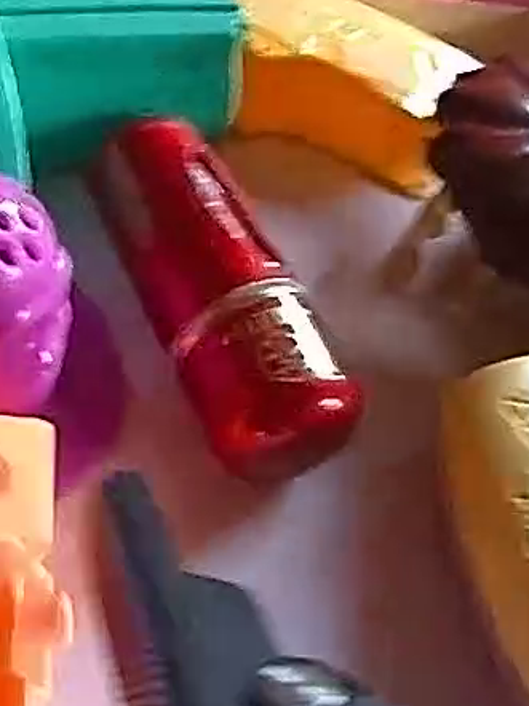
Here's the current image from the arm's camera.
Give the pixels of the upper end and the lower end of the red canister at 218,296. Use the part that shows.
123,126 and 307,469
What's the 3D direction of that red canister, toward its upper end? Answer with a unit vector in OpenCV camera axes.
x=-0.44, y=-0.79, z=0.42
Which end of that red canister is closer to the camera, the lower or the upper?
The lower end
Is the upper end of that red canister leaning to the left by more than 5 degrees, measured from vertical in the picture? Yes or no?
Yes
